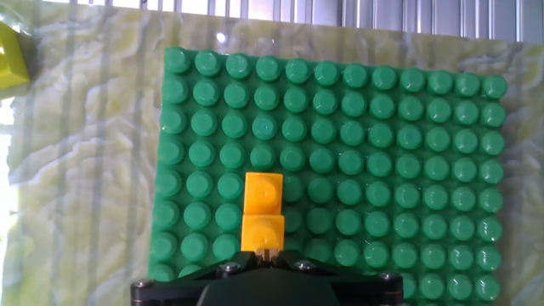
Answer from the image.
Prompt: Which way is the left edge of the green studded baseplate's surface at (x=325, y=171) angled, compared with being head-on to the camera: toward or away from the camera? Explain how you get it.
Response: Normal (right, down, forward): x=0.11, y=-0.02, z=-0.99
Result: Toward the camera

